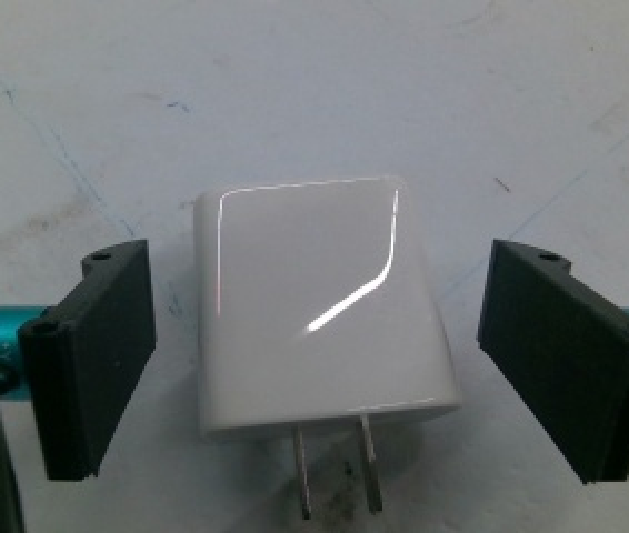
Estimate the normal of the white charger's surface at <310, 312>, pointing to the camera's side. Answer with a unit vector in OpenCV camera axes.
(0.06, -0.41, -0.91)

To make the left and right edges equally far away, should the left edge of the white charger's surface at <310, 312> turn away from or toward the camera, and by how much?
turn it away from the camera by 3 deg

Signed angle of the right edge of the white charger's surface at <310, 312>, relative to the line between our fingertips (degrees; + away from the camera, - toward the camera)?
-1

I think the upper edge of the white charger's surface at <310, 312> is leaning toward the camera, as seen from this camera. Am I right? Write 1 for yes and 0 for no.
0

